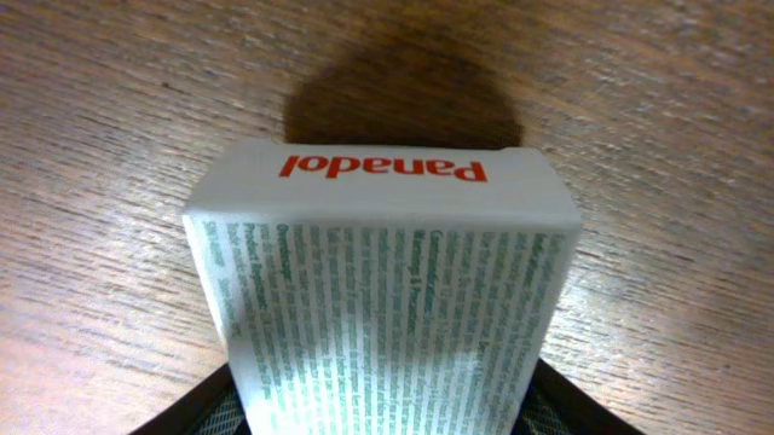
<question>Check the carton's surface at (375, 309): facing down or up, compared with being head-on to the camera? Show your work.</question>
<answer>Normal (right, down, forward): x=-0.02, y=0.49, z=-0.87
Result: Down.</answer>
